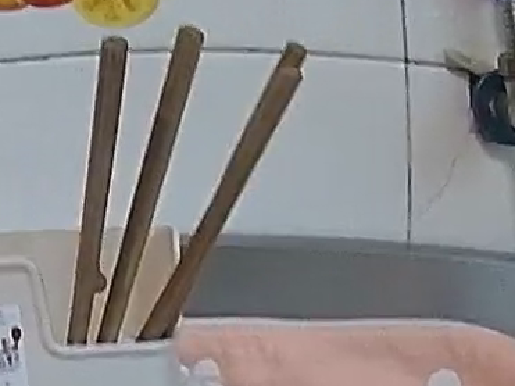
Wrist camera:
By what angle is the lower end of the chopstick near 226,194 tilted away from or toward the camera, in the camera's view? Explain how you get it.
Ends: lower 149,345; upper 301,45
Axis, upper to lower (right, down, forward): [-0.43, 0.79, 0.45]
Result: Away by 29 degrees.

